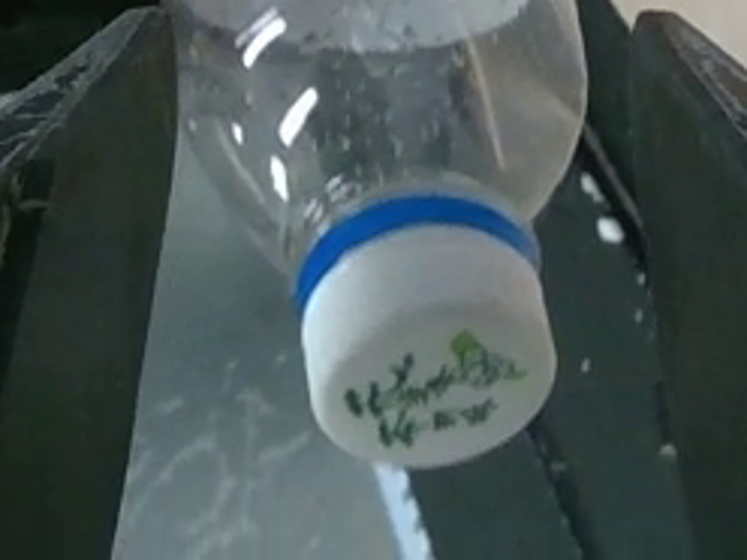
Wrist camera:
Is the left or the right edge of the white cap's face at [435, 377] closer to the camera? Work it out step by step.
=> Normal (right, down, forward): (0.17, 0.62, -0.77)
Result: the left edge
